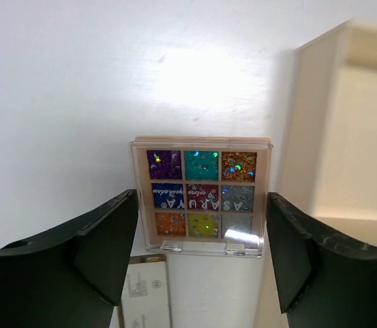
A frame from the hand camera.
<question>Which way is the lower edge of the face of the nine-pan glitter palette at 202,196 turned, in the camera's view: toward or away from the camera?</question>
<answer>Away from the camera</answer>
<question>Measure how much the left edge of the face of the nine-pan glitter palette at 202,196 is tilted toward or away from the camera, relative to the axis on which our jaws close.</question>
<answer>4° away from the camera</answer>
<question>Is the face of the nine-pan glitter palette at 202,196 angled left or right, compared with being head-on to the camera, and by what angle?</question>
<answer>7° left</answer>
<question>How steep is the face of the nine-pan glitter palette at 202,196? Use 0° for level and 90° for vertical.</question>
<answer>19°</answer>
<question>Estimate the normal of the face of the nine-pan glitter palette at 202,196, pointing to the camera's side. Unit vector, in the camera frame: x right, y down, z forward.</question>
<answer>[-0.15, 0.43, -0.89]</answer>
